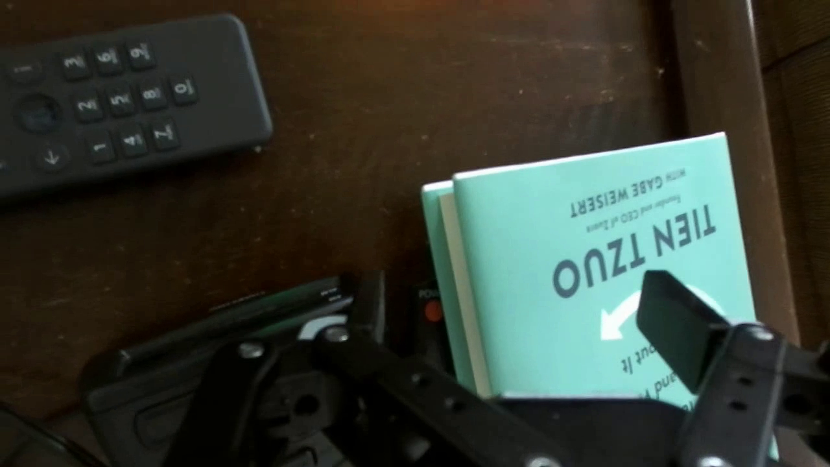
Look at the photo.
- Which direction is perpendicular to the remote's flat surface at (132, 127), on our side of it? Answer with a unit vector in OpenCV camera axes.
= (0.29, 0.01, -0.96)
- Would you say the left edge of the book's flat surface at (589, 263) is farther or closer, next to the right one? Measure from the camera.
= Closer.
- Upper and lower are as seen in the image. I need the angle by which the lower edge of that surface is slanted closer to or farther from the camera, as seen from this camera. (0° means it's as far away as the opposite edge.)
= 0 degrees.
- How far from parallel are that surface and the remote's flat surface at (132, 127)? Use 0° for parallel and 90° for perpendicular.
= 10 degrees.
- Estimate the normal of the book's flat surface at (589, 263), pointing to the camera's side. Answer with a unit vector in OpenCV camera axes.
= (0.44, -0.05, -0.90)
